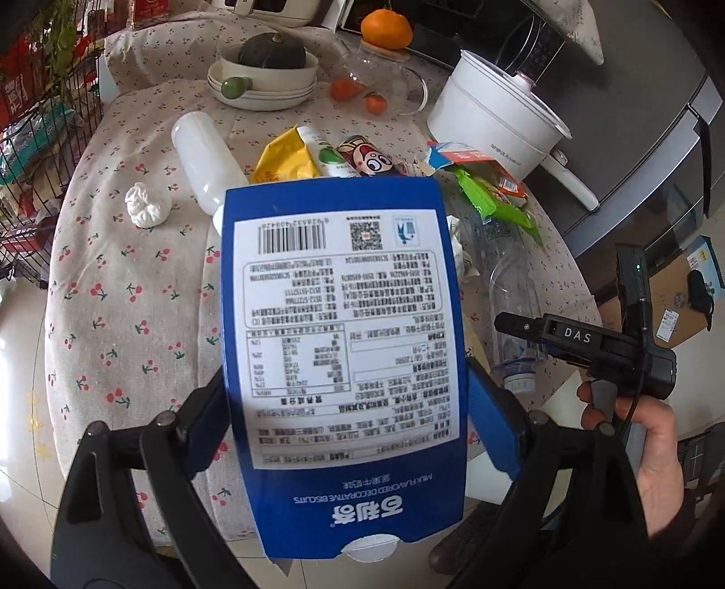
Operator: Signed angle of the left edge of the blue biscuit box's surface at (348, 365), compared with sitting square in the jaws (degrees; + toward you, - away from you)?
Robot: 8
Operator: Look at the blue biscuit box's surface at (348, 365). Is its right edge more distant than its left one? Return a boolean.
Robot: true
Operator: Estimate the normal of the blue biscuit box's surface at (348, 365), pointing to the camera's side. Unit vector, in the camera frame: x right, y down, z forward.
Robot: [0.19, -0.14, -0.97]
